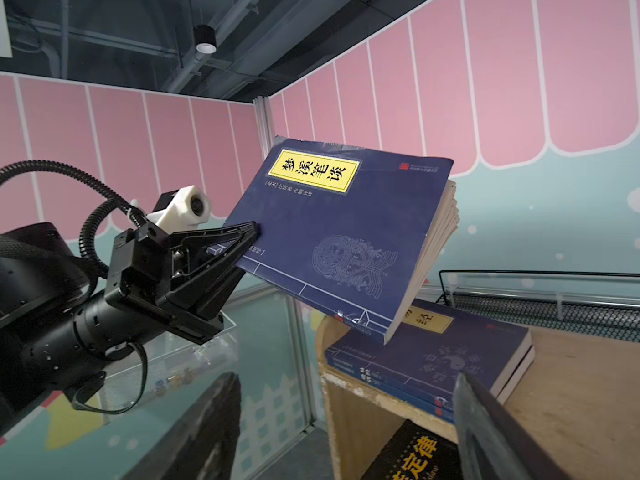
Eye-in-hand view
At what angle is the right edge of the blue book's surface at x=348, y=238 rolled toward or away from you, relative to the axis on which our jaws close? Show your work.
Normal (right, down, forward): [-0.42, -0.48, -0.77]
Line between the fingertips: [1.00, 0.00, -0.08]
Result: Toward by 21°
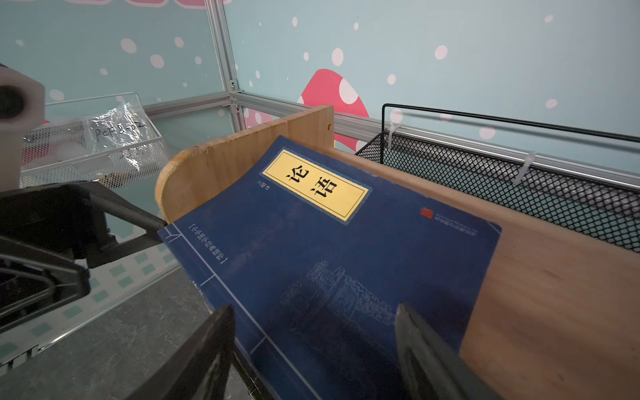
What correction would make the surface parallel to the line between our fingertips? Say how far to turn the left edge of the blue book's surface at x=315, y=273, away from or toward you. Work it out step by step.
Normal (right, down, forward): [-0.11, -0.71, -0.70]
Line between the fingertips: [1.00, 0.00, 0.03]
Result: Turn it toward me by 8°
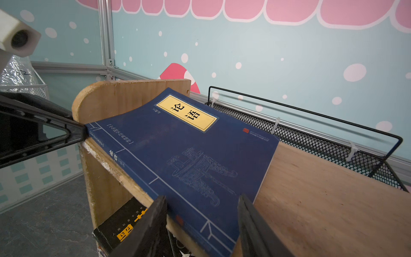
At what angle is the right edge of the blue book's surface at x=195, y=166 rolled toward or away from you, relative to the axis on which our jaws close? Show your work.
Normal (right, down, forward): [0.11, -0.83, -0.55]
Line between the fingertips: [1.00, 0.00, 0.03]
Result: Away by 5°
